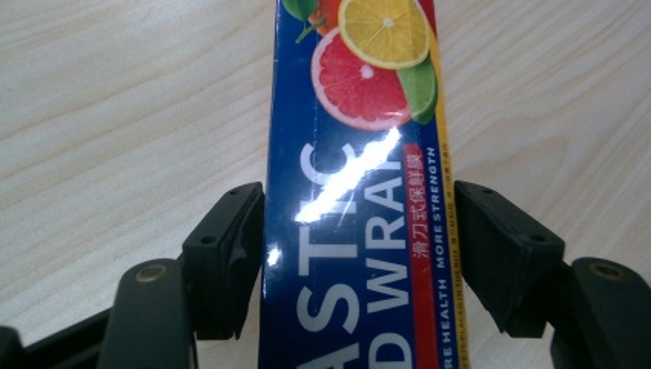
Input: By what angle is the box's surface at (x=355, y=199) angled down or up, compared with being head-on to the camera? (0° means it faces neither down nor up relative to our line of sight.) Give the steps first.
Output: Normal (right, down, forward): (0.10, -0.26, -0.96)
Result: up by 13 degrees
